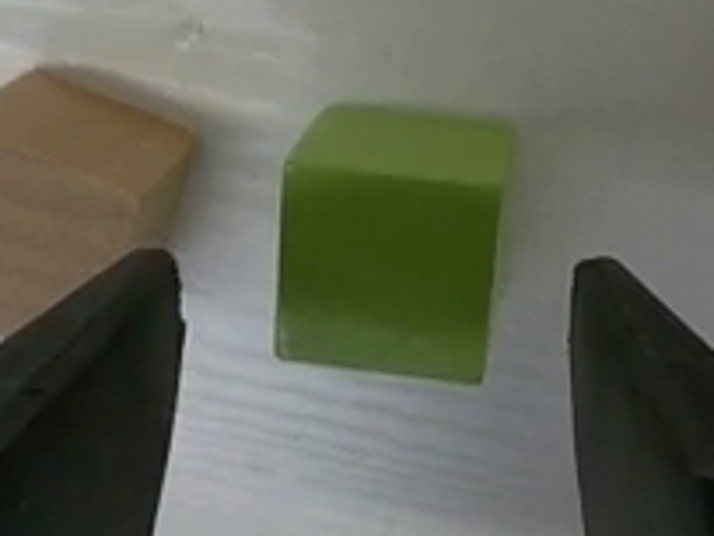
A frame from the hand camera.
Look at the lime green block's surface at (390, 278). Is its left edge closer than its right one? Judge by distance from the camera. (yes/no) no
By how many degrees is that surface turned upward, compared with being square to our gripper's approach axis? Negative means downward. 35
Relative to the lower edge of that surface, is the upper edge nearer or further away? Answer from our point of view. nearer
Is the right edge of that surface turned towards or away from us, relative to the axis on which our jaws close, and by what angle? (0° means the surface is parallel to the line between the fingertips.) towards us by 7°
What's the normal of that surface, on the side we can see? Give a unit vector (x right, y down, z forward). (-0.17, 0.36, -0.92)
